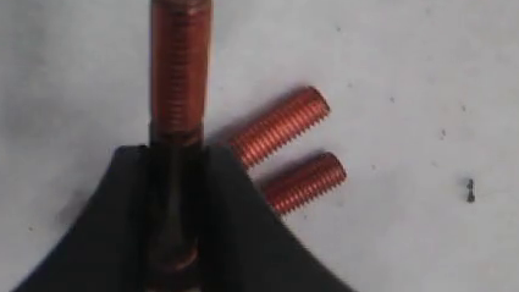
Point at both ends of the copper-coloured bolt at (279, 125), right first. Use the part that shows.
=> (321, 94) and (237, 157)
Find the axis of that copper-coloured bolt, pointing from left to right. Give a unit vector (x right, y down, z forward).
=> (0.80, -0.59, -0.05)
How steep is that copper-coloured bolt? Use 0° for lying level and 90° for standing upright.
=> 6 deg
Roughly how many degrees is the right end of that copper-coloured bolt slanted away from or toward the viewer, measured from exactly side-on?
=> 0 deg
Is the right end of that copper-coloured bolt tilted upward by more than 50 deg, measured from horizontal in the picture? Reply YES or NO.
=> NO
